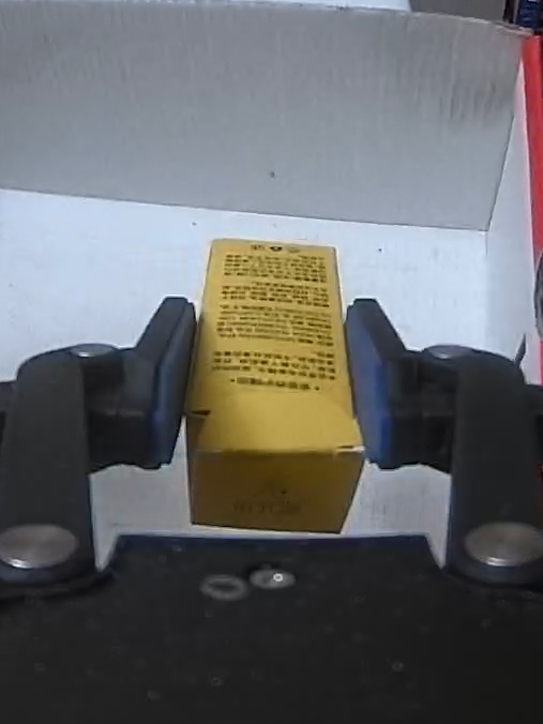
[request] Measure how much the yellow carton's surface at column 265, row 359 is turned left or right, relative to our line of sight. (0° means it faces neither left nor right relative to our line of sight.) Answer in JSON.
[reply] {"direction": "right", "degrees": 2}
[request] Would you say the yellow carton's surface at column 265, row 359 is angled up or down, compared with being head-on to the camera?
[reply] up
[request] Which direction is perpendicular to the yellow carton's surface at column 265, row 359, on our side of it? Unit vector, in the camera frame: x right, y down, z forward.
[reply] x=0.03, y=-0.64, z=-0.77
